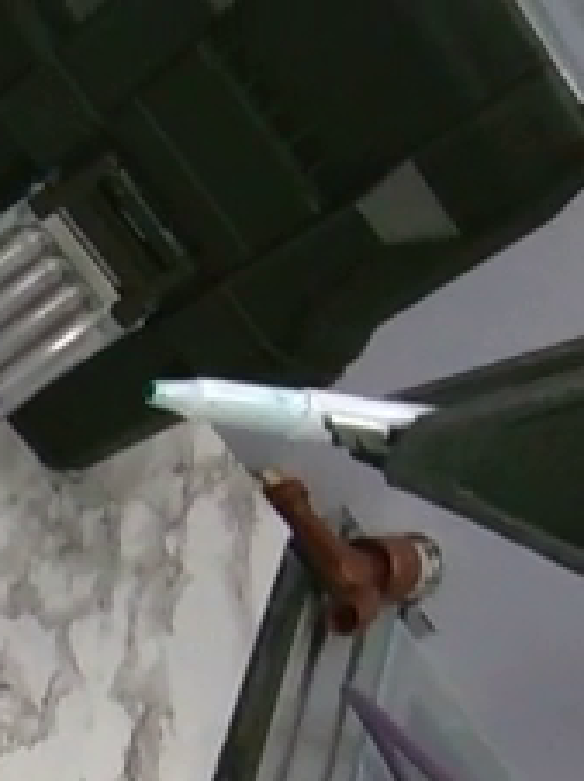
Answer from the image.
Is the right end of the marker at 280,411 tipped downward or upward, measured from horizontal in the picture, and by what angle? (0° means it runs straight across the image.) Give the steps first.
Ends: right 422,430; left 148,394
Result: 8° downward
